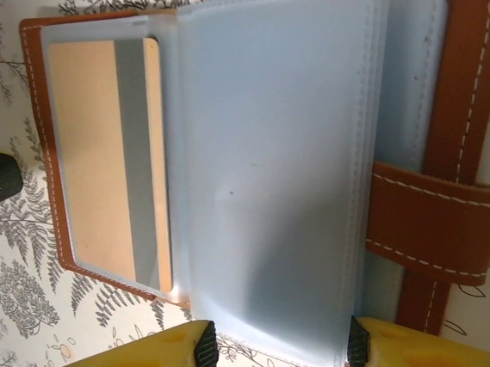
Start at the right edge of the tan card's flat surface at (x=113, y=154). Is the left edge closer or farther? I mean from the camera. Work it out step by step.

Normal (right, down, forward): [-0.54, 0.21, -0.82]
Result: Farther

